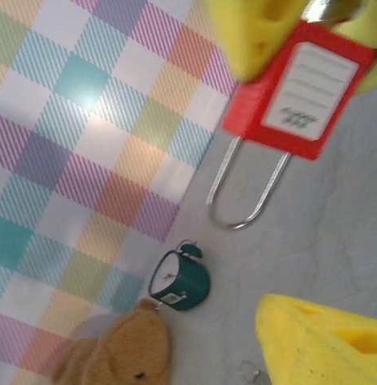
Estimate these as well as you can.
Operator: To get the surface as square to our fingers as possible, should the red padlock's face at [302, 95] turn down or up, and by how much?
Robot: Turn it down by 2 degrees
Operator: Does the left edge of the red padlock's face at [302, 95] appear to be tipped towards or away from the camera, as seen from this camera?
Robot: Towards
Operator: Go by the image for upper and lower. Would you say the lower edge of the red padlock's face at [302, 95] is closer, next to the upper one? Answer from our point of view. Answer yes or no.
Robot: No
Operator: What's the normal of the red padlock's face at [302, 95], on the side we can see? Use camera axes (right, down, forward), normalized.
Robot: [0.36, 0.40, -0.84]
